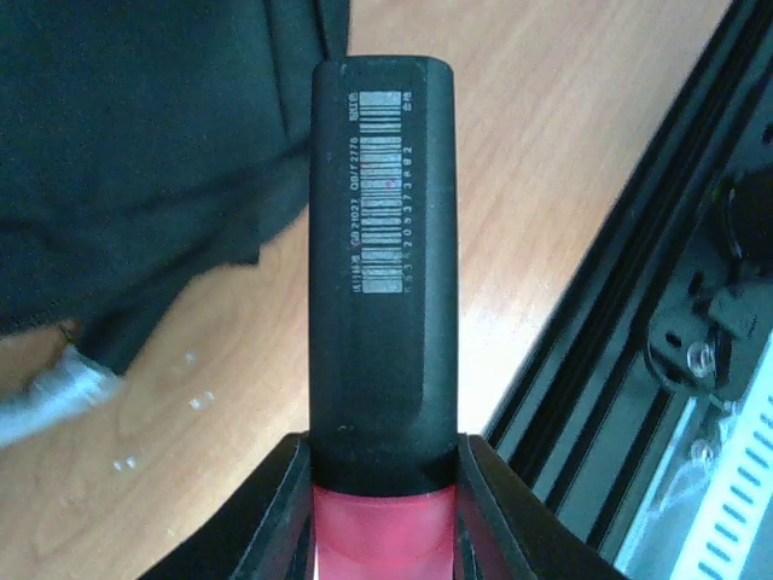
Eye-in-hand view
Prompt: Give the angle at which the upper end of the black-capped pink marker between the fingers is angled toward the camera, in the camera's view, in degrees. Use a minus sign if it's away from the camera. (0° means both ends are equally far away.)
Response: 4

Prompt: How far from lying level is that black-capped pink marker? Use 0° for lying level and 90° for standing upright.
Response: 8°

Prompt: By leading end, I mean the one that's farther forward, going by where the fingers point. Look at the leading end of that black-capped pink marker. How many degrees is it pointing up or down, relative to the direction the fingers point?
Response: 66° up

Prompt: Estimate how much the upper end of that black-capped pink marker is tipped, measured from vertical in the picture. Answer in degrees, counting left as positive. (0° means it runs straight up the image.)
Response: 1

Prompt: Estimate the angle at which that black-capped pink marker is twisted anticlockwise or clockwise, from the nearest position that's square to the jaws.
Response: 1° anticlockwise

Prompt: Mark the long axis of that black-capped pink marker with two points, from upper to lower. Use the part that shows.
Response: (377, 56) and (384, 579)

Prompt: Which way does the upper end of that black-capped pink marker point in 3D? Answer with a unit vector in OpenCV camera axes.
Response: [-0.01, -1.00, 0.00]

